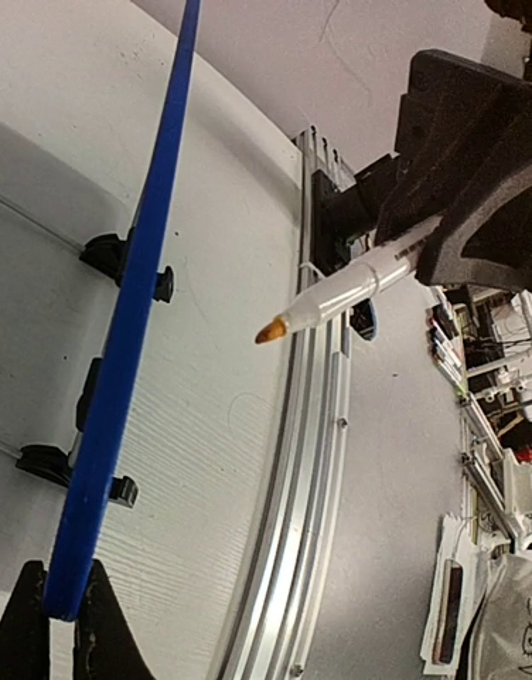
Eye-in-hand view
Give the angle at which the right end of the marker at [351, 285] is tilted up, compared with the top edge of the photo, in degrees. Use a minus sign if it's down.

32

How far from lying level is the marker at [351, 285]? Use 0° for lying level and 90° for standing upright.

27°

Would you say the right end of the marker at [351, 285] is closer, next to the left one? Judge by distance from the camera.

no

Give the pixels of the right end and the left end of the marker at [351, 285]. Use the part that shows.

[444, 223] and [256, 343]

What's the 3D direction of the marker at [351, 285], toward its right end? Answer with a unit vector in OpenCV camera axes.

[0.76, -0.44, 0.47]

